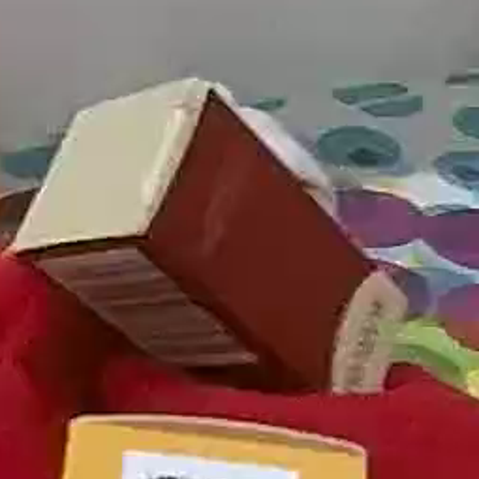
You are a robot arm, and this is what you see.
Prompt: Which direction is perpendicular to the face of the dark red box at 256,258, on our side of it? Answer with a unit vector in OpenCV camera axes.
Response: [0.76, -0.07, -0.64]

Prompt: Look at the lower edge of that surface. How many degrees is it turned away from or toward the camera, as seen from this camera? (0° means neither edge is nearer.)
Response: toward the camera by 5°

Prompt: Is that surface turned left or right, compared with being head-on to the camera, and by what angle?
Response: right by 51°

